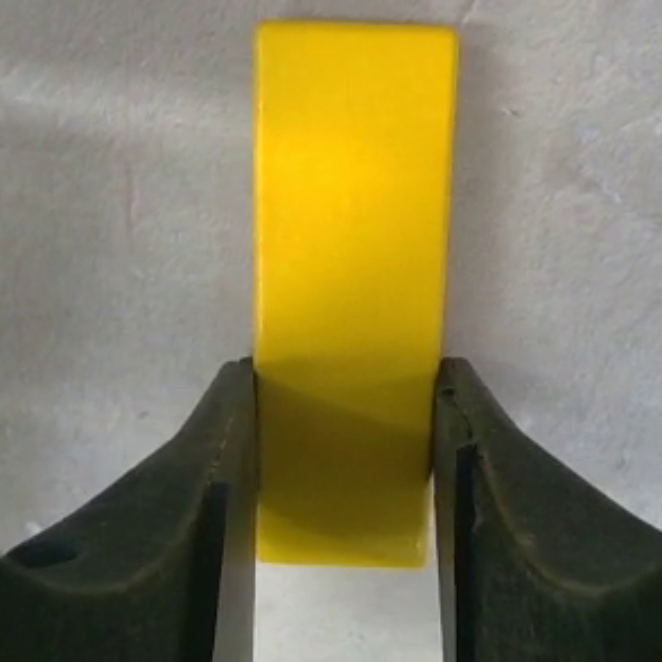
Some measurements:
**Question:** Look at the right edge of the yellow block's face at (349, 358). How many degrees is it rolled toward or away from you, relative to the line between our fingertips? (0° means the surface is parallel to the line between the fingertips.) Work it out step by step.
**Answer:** Normal (right, down, forward): (-0.01, 0.30, -0.95)
Line between the fingertips: (1.00, 0.00, -0.04)
Result: Away by 1°.

